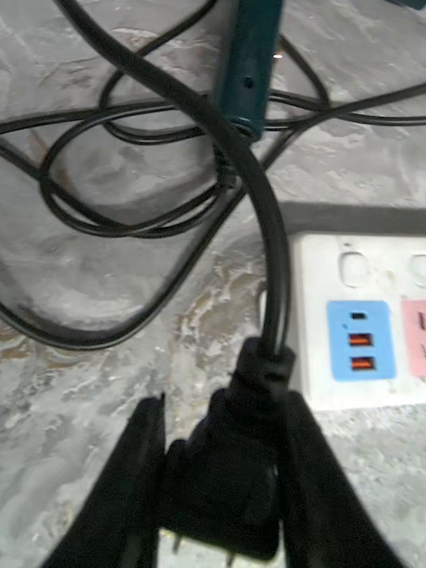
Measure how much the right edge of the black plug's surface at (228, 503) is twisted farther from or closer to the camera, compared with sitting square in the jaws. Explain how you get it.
Normal (right, down, forward): (-0.07, 0.06, -1.00)
Line between the fingertips: (1.00, 0.00, -0.03)
Result: 3° closer

